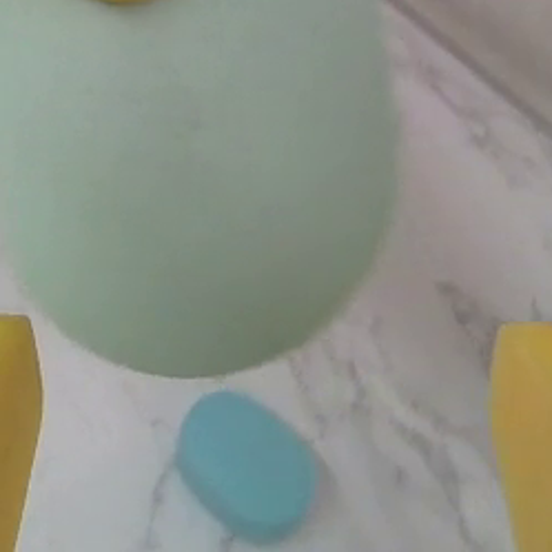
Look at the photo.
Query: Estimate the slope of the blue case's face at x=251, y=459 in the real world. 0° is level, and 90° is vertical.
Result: 5°
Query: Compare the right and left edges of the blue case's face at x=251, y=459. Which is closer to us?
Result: The left edge
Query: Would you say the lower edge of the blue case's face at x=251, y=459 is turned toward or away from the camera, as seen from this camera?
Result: Toward the camera
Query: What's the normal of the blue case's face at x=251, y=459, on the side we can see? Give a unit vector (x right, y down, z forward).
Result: x=0.17, y=-0.55, z=-0.81
